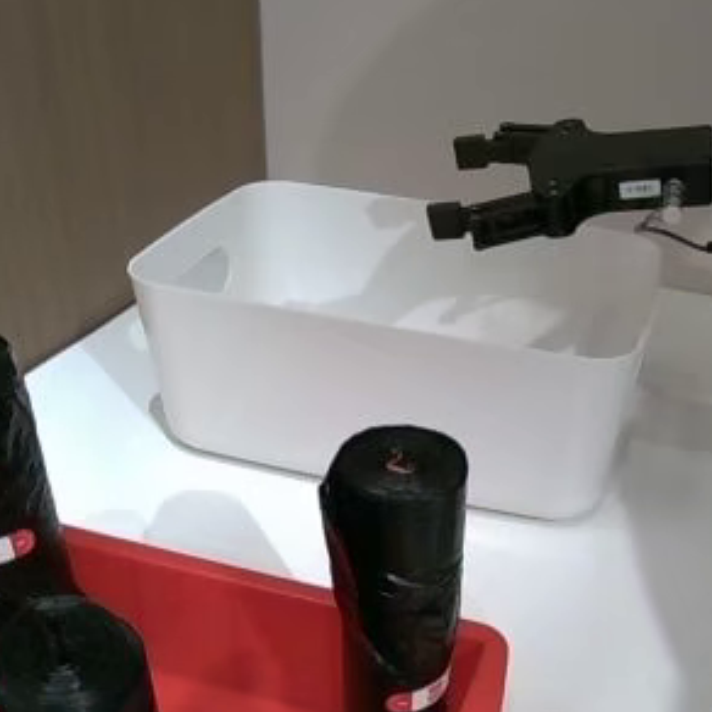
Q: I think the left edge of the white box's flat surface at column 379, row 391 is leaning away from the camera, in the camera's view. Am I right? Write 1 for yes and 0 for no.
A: 1
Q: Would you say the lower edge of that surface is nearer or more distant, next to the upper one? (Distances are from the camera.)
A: more distant
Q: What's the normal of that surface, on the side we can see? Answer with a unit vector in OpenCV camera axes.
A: [-0.36, 0.50, -0.79]
